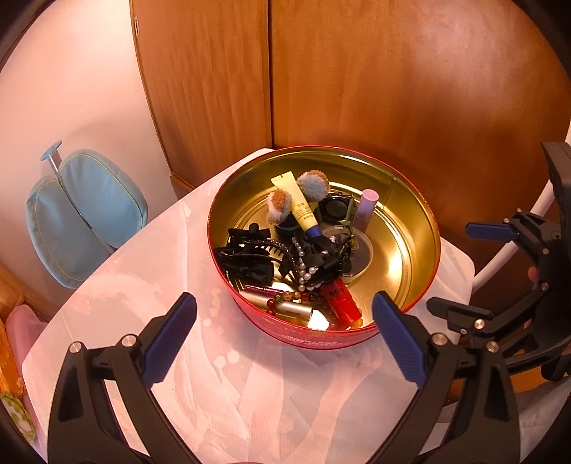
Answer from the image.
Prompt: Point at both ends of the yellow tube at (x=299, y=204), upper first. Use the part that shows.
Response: (x=283, y=172) and (x=315, y=238)

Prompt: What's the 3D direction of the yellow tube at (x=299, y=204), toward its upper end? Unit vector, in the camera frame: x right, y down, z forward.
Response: x=-0.39, y=-0.88, z=0.28

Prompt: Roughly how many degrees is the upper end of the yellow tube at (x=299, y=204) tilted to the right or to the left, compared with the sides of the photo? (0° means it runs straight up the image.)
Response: to the left by 26 deg

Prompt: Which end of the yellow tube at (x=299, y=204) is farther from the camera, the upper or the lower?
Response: the upper end

